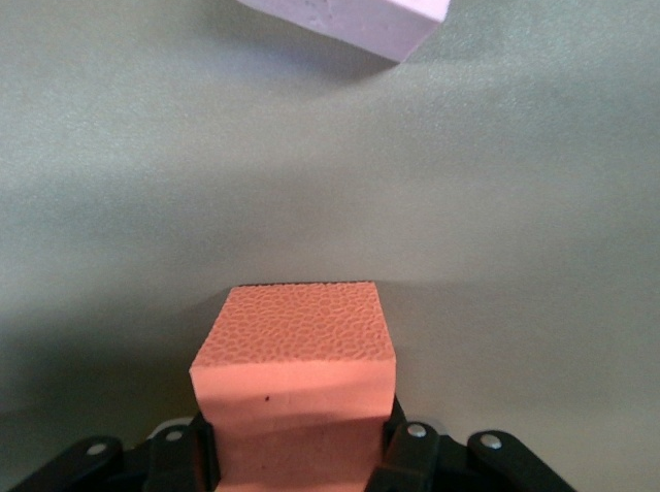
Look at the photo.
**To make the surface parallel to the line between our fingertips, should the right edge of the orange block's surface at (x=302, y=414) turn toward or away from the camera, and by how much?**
0°

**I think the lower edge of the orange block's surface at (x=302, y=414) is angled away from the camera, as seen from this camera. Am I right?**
yes

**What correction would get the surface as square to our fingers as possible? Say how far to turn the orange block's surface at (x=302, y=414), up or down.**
turn it 12° up

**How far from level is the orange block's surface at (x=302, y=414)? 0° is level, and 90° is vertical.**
3°

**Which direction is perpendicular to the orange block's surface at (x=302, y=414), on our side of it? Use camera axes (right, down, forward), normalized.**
x=0.00, y=0.32, z=-0.95

